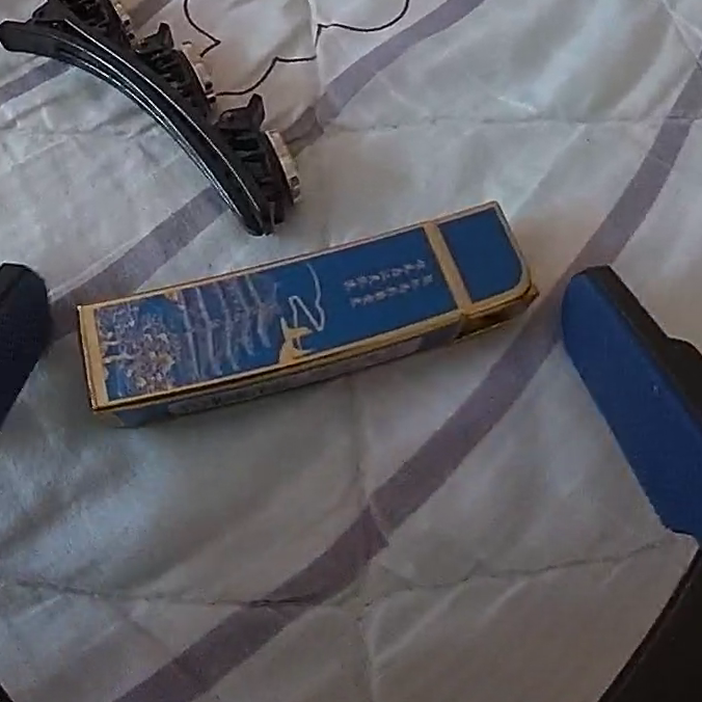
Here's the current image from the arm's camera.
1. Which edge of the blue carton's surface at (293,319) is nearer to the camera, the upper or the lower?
The lower edge
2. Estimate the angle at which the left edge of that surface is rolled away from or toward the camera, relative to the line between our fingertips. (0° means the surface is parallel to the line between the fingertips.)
0 degrees
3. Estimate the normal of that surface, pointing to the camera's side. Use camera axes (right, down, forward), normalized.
x=0.08, y=-0.23, z=-0.97
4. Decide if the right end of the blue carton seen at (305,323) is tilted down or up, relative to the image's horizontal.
Up
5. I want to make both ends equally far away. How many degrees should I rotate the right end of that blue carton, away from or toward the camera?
Turn it 6 degrees toward the camera
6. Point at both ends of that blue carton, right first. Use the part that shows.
(523,253) and (82,374)
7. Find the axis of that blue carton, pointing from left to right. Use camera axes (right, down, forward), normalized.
x=0.95, y=-0.29, z=0.15
